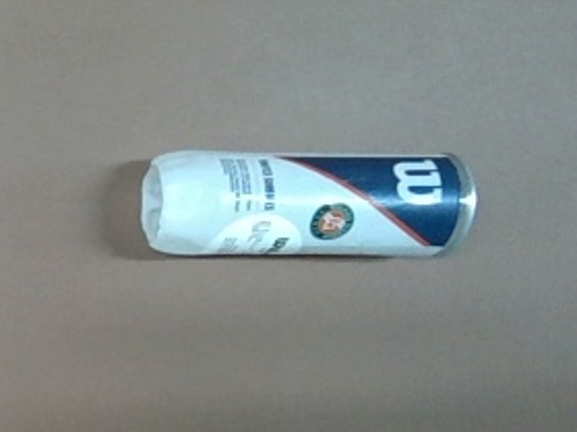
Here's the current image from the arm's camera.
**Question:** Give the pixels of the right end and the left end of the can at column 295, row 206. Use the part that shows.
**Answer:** column 475, row 208 and column 140, row 205

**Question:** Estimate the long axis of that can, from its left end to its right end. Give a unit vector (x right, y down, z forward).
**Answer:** x=0.92, y=0.03, z=0.39

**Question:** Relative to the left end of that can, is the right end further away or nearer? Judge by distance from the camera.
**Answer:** Further away

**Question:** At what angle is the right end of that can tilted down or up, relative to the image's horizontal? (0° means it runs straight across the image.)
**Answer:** 0 deg

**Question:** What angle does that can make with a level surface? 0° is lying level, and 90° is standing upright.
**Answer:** 1 deg

